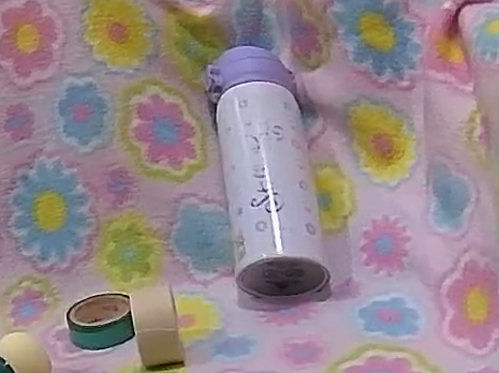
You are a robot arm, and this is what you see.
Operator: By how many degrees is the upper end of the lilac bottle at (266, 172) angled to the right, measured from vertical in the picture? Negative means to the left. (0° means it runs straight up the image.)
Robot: -10
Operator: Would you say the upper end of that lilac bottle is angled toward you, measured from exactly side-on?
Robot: No
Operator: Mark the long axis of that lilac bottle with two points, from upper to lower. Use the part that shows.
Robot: (239, 46) and (286, 300)
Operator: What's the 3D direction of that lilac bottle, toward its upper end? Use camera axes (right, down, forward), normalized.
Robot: x=-0.11, y=-0.83, z=0.55
